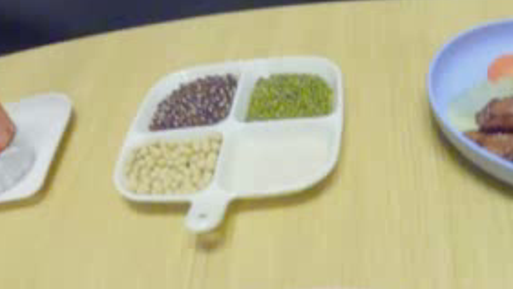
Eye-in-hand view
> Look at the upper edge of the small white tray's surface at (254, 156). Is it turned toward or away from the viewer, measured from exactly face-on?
away
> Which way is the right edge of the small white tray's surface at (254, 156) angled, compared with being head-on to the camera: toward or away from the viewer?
toward
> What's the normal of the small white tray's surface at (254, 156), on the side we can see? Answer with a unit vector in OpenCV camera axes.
[-0.19, -0.73, -0.66]
